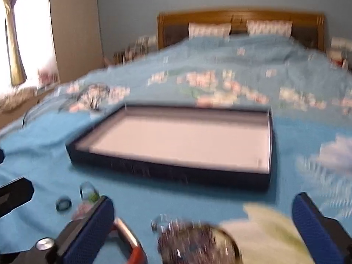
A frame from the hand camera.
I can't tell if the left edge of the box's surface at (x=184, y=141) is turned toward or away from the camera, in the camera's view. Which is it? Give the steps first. Normal (right, down, forward): x=-0.11, y=-0.88, z=-0.46
Result: away
